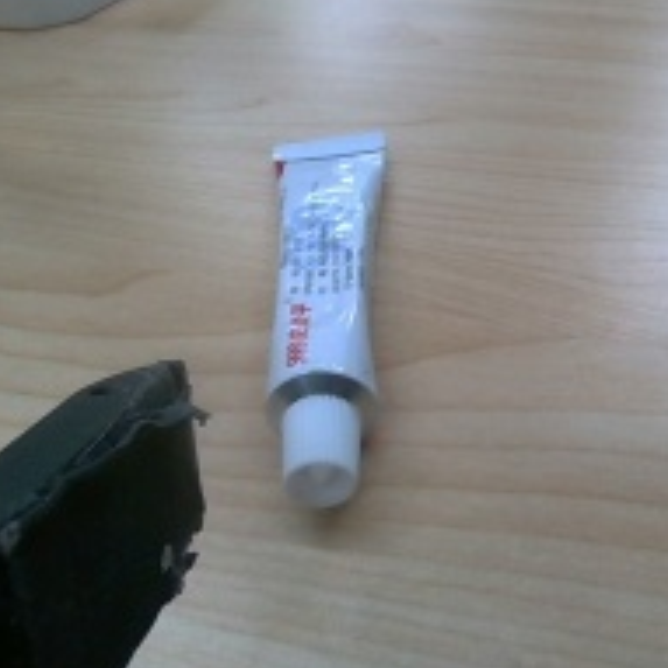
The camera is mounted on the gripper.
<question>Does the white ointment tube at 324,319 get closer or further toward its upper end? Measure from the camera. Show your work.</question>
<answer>Ends: upper 333,129; lower 316,505
Axis, lower to upper (right, down, forward): (0.02, -0.63, 0.78)
Result: further</answer>
